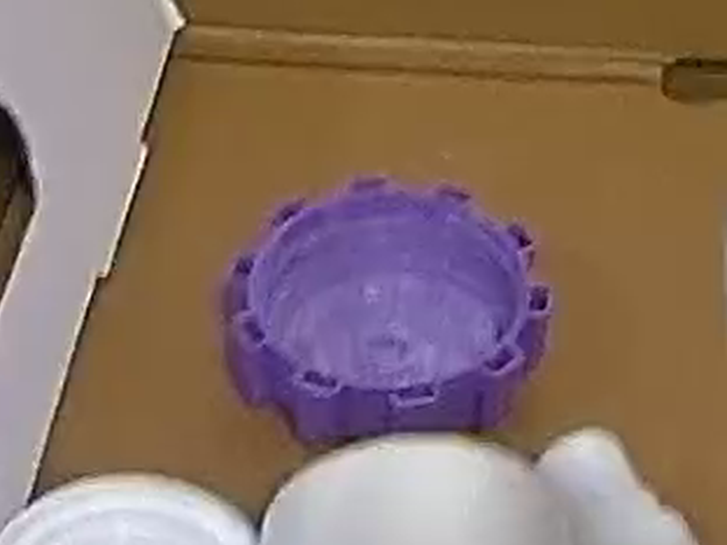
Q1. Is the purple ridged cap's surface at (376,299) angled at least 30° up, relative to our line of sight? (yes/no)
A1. Yes

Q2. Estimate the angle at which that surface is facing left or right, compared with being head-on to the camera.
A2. Right by 3°

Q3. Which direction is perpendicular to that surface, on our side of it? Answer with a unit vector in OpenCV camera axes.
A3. x=0.03, y=-0.71, z=-0.71

